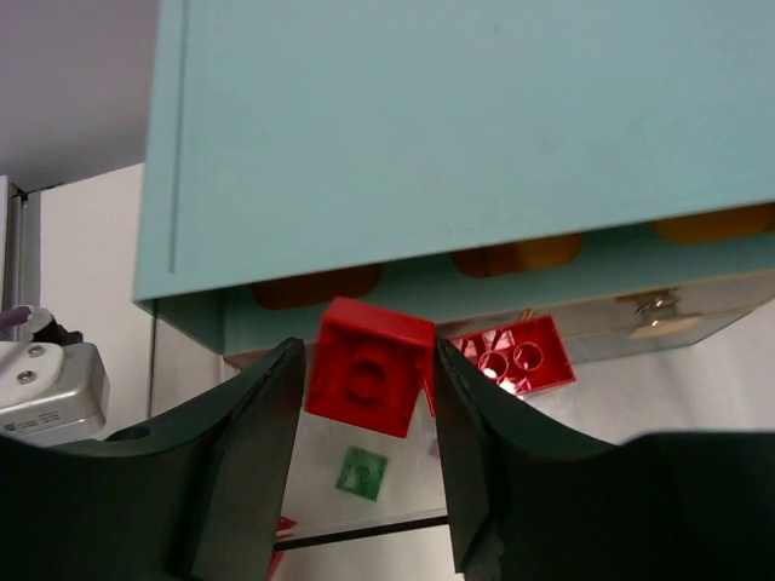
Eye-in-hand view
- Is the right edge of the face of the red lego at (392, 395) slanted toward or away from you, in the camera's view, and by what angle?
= 4 deg toward me
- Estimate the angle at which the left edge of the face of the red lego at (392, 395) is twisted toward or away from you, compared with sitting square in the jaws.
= 4 deg away from me
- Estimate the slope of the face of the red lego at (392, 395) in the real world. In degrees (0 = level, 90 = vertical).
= 28 deg
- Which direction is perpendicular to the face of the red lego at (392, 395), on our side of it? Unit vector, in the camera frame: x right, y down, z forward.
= x=-0.07, y=0.06, z=-1.00
